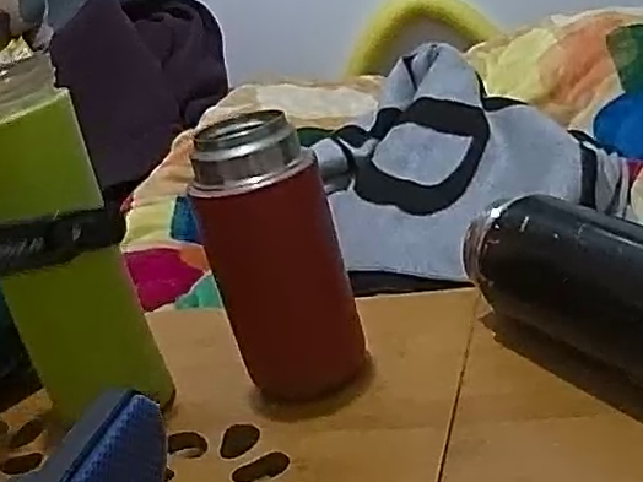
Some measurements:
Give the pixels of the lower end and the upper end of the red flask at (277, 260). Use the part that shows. (322, 404) and (237, 115)
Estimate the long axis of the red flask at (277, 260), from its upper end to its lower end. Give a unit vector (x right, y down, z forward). [0.24, 0.90, 0.35]
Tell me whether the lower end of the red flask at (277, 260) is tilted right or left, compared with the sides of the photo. right
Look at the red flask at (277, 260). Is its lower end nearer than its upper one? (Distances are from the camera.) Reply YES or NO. NO
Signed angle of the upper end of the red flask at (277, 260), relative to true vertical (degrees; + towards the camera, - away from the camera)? -1
